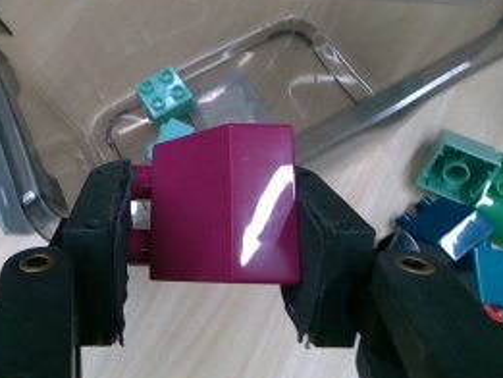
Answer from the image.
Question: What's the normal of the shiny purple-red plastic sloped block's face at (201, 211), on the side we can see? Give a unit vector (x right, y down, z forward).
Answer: [-0.44, -0.18, -0.88]

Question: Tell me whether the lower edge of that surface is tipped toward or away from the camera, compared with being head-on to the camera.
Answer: toward

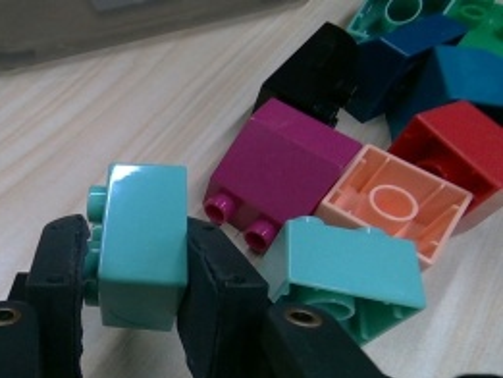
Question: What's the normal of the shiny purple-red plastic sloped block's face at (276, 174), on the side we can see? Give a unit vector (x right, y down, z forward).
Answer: [-0.16, -0.05, -0.98]

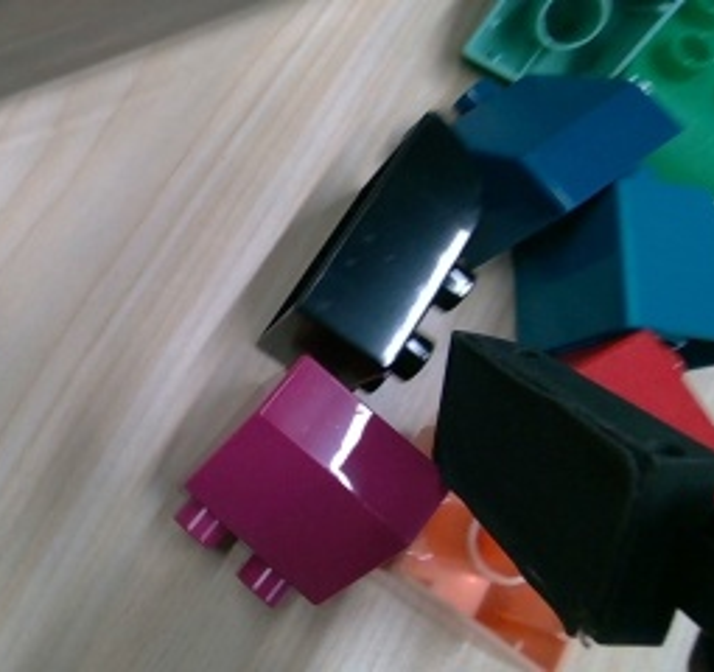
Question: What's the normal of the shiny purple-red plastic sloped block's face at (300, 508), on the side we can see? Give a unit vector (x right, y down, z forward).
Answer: [-0.07, 0.36, -0.93]

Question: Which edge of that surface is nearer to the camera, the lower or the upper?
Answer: upper

